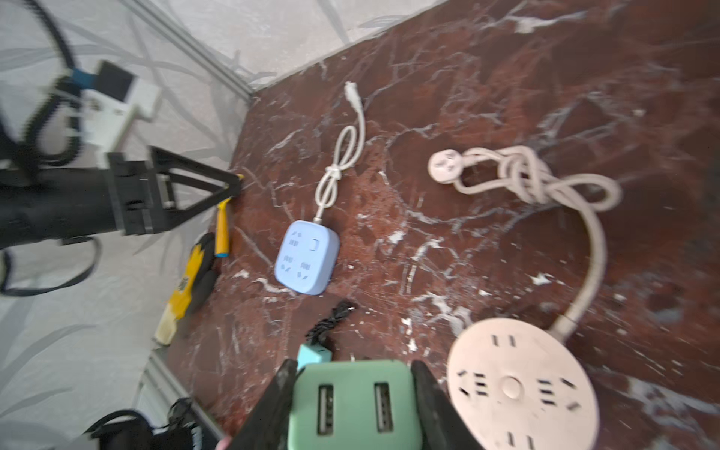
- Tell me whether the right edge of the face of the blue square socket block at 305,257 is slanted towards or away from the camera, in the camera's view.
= towards
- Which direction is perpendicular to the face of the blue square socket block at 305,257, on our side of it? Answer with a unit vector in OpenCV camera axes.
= [-0.53, -0.30, -0.79]
